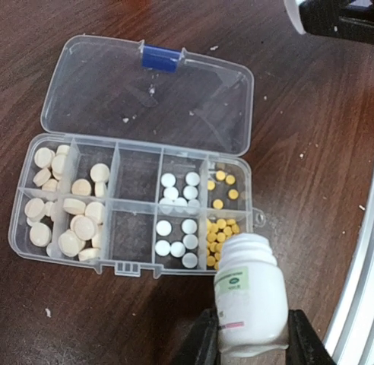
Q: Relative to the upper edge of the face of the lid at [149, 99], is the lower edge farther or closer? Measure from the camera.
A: closer
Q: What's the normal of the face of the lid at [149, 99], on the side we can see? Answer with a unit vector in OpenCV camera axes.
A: x=0.16, y=-0.35, z=-0.92
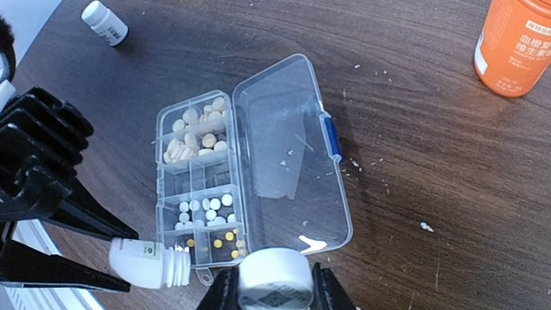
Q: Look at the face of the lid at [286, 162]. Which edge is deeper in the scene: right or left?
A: left
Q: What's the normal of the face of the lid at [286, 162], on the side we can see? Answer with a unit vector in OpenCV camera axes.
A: x=-0.30, y=-0.31, z=-0.90
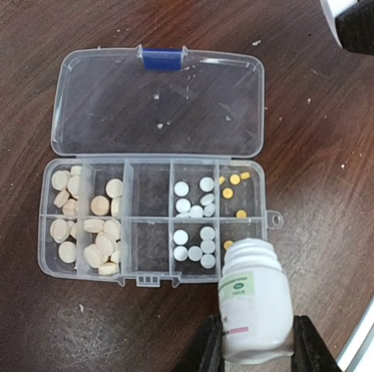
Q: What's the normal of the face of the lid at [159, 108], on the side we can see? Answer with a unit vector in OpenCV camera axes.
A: x=-0.01, y=-0.24, z=-0.97
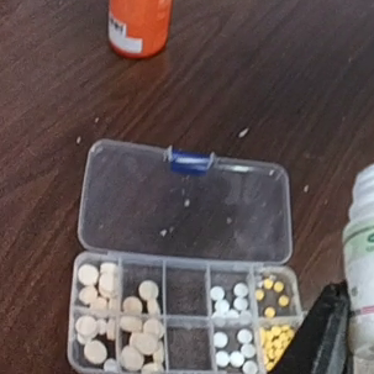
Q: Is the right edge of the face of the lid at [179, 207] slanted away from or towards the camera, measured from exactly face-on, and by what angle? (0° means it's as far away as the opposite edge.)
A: away by 3°
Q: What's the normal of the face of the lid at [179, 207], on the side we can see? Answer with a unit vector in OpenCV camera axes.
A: x=0.06, y=-0.53, z=-0.84
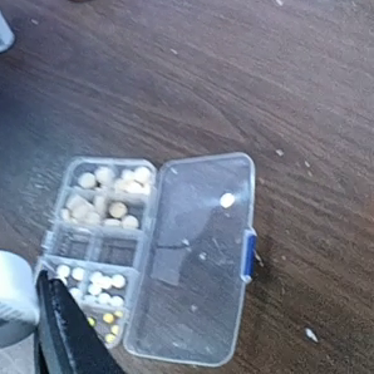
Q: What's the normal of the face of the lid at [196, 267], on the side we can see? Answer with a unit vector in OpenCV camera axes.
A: x=-0.07, y=-0.42, z=-0.91
